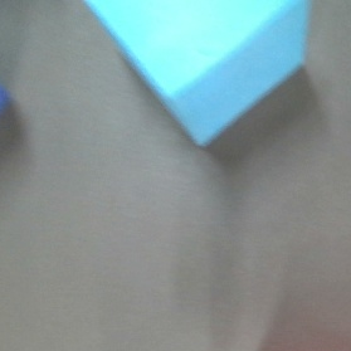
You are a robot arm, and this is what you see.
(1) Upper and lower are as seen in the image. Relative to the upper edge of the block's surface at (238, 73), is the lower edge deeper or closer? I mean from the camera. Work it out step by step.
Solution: Normal (right, down, forward): x=0.59, y=0.75, z=-0.30
Result: Deeper
